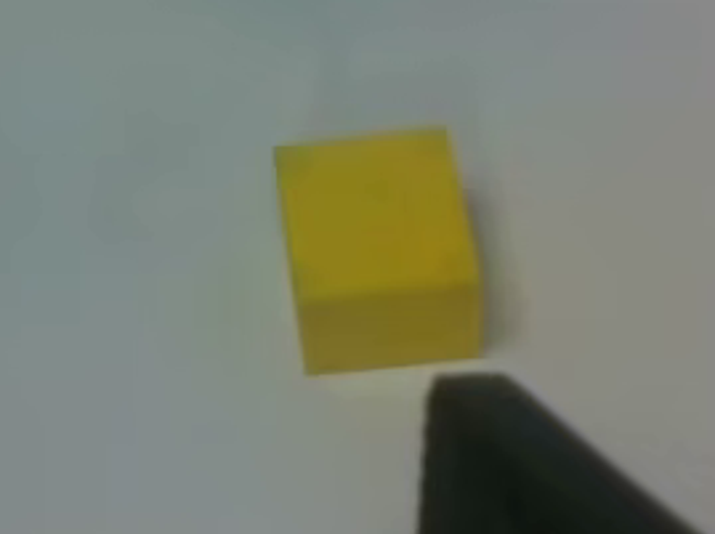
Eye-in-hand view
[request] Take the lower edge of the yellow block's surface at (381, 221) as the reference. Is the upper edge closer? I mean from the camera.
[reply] No.
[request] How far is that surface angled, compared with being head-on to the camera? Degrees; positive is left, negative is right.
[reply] 2
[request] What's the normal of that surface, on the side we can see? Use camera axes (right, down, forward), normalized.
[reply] [-0.04, -0.48, -0.87]
